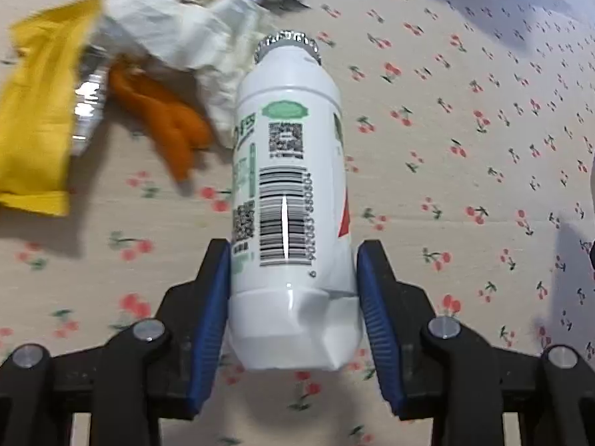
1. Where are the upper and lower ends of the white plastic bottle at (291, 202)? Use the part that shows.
(284, 29) and (298, 373)
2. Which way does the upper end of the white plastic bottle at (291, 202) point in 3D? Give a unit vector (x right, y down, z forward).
(-0.05, -0.95, 0.31)
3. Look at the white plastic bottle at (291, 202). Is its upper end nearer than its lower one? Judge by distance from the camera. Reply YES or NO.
NO
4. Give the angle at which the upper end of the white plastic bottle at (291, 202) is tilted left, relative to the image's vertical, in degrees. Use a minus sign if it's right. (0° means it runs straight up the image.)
2
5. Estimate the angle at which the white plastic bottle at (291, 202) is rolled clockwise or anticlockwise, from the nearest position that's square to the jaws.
3 deg anticlockwise.
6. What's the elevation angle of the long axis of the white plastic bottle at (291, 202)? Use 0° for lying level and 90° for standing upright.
3 deg.
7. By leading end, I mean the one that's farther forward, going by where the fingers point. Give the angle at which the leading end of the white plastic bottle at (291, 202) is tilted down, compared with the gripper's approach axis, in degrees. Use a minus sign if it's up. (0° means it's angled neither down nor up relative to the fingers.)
-47
